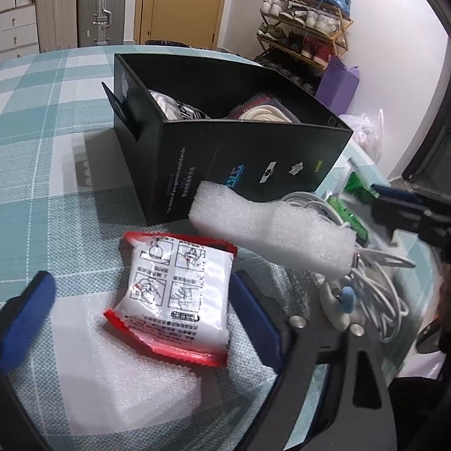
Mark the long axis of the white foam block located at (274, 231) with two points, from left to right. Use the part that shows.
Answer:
(192, 202) and (353, 261)
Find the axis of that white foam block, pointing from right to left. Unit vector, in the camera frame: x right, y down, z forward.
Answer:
[-0.91, -0.33, 0.26]
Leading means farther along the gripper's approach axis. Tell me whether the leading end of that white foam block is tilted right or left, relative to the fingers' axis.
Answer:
left
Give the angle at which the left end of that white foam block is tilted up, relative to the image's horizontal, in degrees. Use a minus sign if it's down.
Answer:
20
